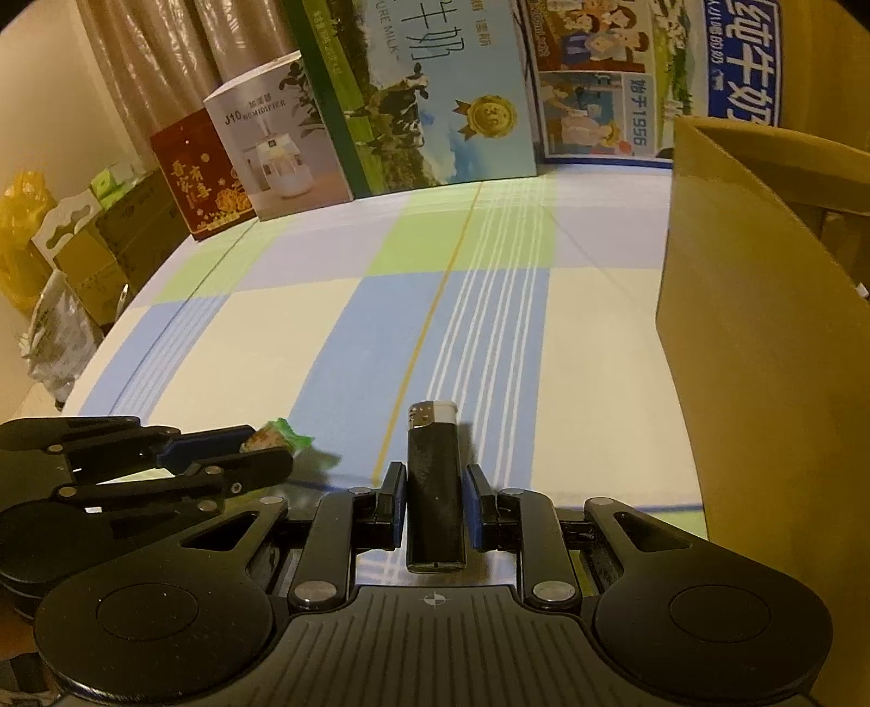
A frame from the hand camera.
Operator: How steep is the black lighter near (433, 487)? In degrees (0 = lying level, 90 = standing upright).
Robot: 4°
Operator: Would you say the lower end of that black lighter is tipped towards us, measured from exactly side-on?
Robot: Yep
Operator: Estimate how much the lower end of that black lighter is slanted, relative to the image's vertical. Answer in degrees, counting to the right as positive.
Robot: 2
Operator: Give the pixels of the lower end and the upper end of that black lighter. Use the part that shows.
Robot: (436, 572) and (431, 401)
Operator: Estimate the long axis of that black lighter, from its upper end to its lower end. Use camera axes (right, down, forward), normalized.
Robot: [0.03, 0.69, -0.73]
